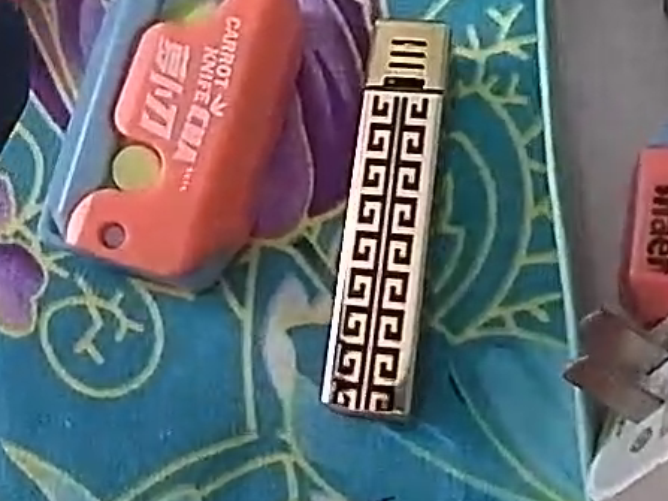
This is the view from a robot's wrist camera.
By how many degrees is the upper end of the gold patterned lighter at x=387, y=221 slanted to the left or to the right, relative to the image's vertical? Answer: to the right by 6°
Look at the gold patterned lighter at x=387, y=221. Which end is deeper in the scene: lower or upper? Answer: the upper end
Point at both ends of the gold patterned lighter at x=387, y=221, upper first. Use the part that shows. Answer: x=409, y=20 and x=365, y=420
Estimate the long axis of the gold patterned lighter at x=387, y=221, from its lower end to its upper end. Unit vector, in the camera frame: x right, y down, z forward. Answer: (0.13, -0.98, 0.17)
